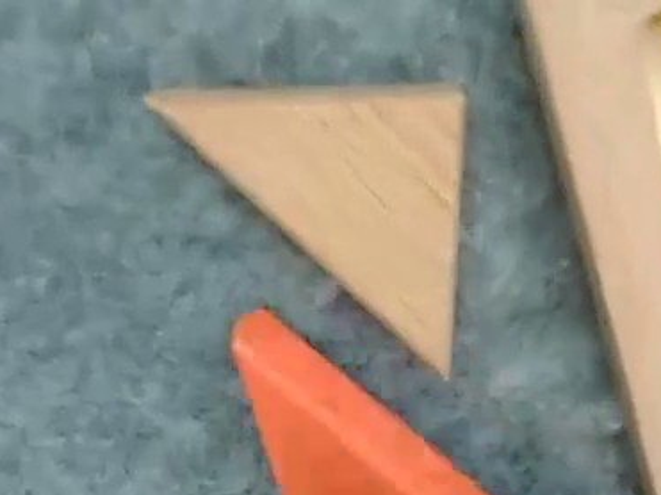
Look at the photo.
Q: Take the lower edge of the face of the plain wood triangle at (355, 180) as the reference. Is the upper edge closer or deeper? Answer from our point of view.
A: closer
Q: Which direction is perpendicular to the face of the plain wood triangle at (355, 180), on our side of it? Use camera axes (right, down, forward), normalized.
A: (-0.01, 0.33, -0.94)
